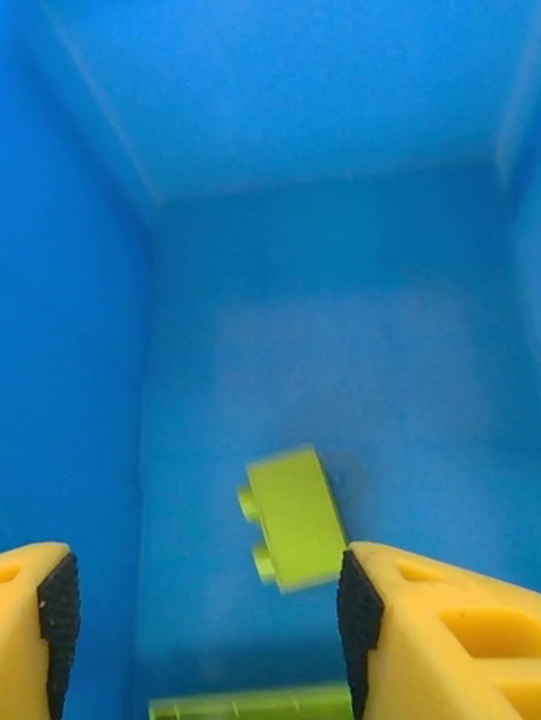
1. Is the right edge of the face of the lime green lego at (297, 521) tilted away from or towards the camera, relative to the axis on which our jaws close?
Towards.
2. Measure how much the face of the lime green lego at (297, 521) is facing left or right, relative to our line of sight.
5° left.
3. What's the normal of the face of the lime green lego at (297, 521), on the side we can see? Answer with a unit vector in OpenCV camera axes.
x=-0.12, y=-0.35, z=-0.93
